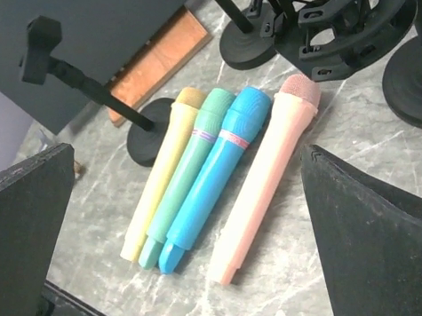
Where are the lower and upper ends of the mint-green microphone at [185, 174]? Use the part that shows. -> [141, 267] and [225, 89]
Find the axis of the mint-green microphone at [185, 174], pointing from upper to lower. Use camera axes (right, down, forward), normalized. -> x=-0.42, y=0.90, z=-0.05
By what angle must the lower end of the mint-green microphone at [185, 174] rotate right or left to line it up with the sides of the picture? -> turn it right by 25°
